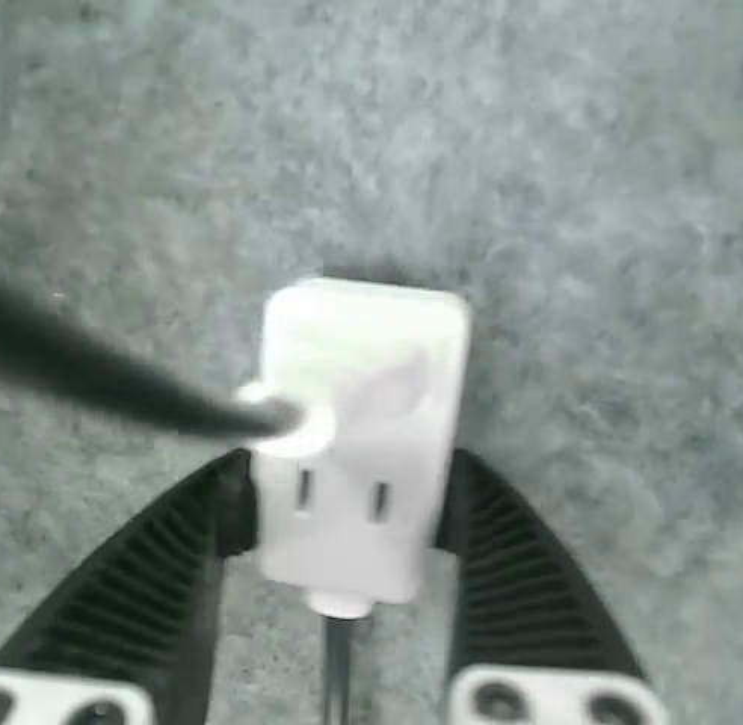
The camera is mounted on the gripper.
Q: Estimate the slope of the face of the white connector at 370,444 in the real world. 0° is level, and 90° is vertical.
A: 8 deg
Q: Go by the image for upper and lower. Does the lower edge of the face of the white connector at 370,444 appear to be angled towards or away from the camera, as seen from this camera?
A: away
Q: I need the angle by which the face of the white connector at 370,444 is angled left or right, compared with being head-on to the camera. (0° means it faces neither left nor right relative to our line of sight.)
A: 5 deg left
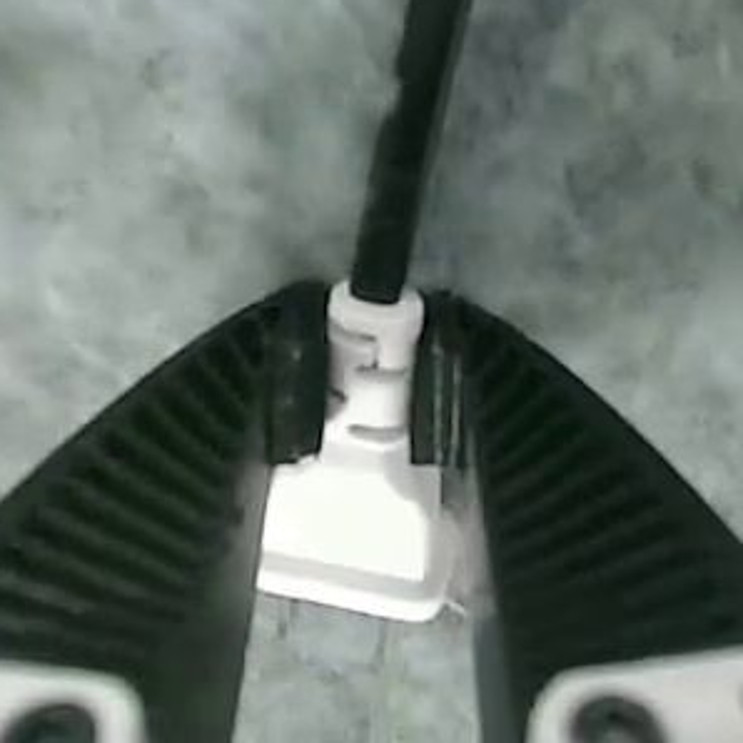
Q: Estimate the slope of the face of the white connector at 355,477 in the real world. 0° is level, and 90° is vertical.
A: 5 deg
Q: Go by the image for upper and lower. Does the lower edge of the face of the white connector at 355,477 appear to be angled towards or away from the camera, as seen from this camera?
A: away
